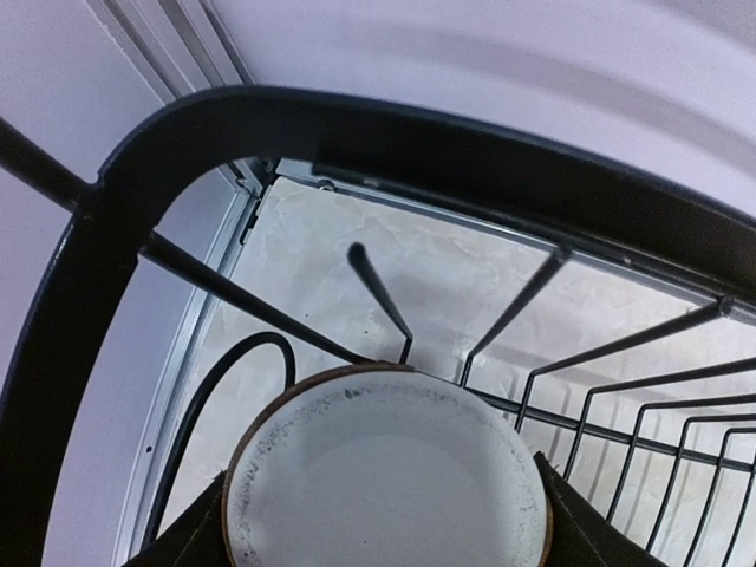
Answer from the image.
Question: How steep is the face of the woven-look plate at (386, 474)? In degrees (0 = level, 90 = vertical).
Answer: 7°

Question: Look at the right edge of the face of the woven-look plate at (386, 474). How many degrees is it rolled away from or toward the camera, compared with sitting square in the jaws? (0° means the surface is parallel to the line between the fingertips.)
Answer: 2° away

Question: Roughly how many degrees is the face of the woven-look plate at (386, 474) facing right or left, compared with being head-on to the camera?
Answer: 2° right

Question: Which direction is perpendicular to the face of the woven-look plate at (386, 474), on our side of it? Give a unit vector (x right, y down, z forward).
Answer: [0.01, -0.29, -0.96]

